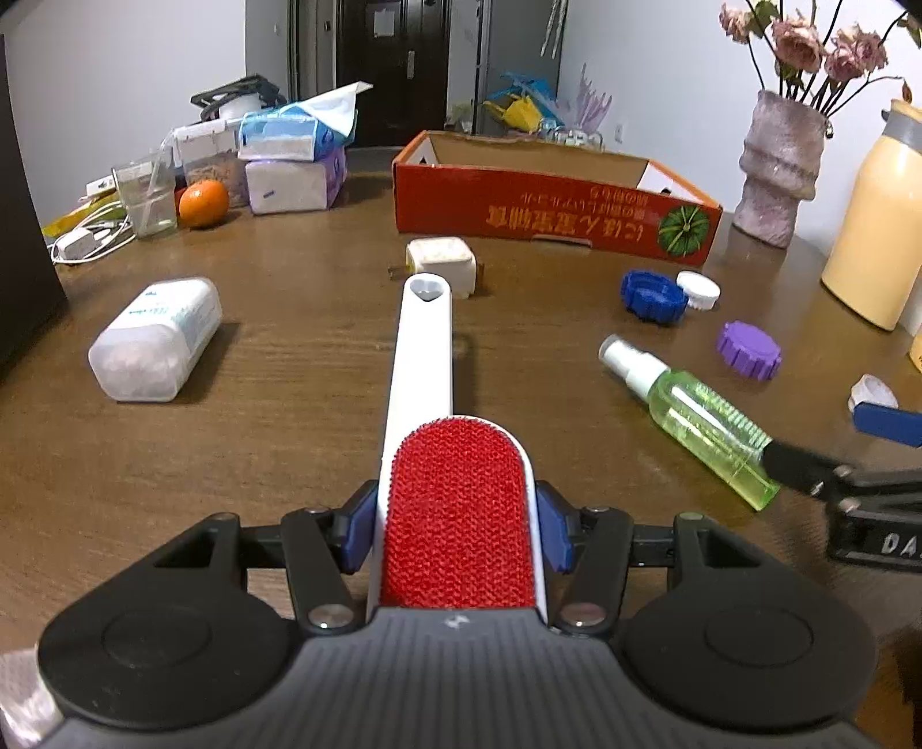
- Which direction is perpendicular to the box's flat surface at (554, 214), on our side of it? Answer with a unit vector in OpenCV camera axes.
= x=-0.05, y=0.67, z=-0.74
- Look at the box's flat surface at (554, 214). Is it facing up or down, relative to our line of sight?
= down
